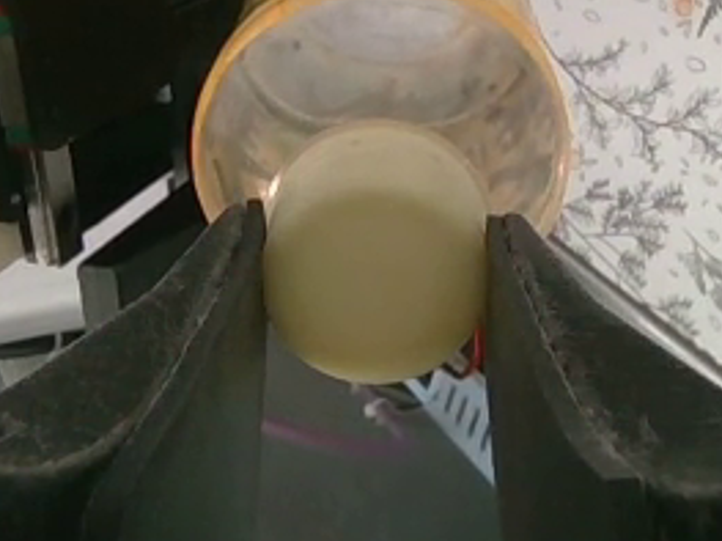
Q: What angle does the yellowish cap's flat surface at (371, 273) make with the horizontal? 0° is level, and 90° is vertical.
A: 57°.
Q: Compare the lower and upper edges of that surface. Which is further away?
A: The lower edge.
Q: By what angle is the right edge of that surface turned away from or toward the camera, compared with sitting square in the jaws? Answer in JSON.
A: {"direction": "away", "degrees": 3}
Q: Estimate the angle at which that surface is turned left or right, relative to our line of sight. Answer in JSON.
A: {"direction": "right", "degrees": 2}
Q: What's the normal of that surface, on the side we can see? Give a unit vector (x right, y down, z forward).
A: (0.02, 0.27, -0.96)
